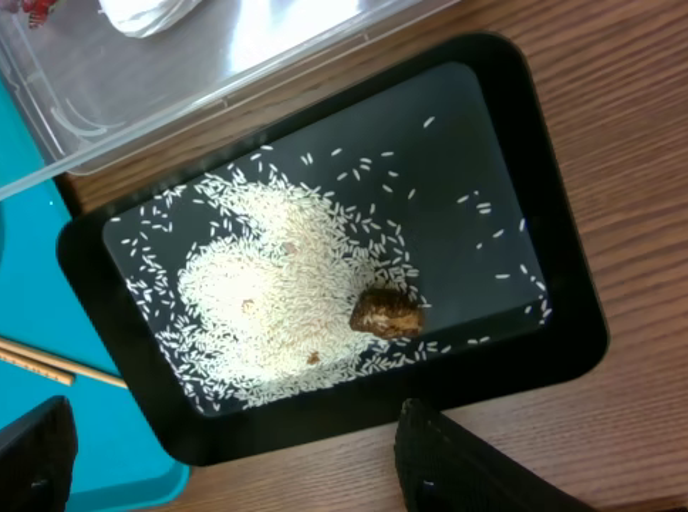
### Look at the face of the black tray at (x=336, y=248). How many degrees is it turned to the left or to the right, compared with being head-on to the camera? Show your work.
Normal (right, down, forward): x=0.00, y=0.31, z=-0.95
Result: left by 1°

